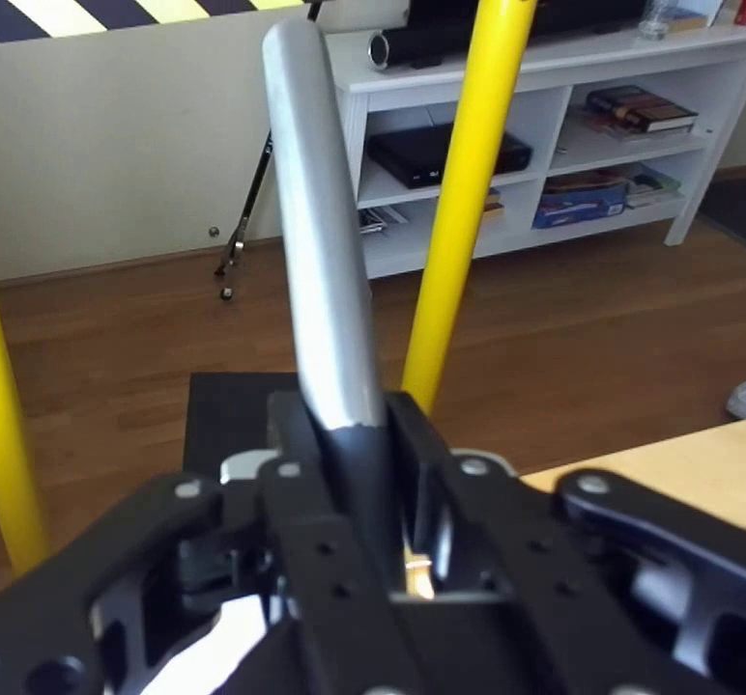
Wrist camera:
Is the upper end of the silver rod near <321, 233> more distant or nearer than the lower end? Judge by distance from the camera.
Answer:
more distant
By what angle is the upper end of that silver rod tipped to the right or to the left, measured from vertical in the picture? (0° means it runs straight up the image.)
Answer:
left by 8°
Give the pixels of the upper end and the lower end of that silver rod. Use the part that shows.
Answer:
<292, 19> and <348, 429>
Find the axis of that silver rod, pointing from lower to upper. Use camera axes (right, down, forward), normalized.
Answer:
(-0.14, -0.96, 0.24)
